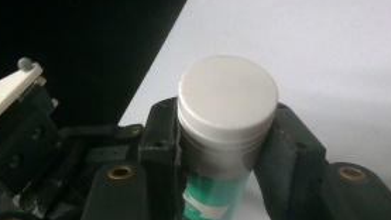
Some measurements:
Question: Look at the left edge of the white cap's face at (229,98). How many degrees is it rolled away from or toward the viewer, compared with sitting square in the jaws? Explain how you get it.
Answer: Normal (right, down, forward): (0.04, -0.60, -0.80)
Line between the fingertips: (1.00, 0.01, 0.03)
Result: toward the viewer by 1 degree

